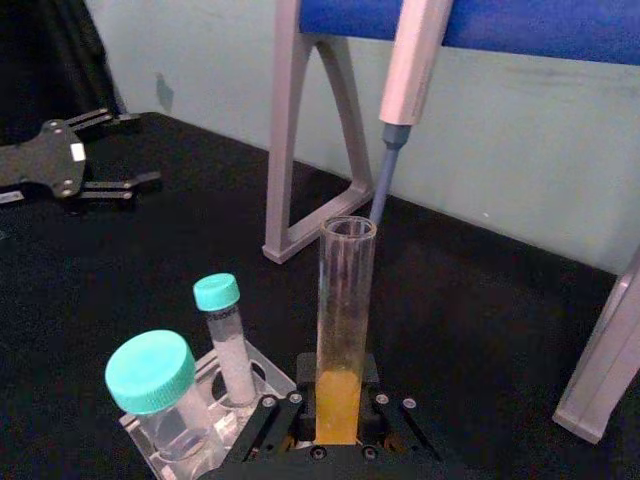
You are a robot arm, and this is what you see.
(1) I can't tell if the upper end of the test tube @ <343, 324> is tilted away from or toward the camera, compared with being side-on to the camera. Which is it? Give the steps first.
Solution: Ends: upper <350, 216>; lower <334, 445>
Axis, lower to upper (right, down, forward): [0.03, -0.91, -0.41]
Result: Toward the camera.
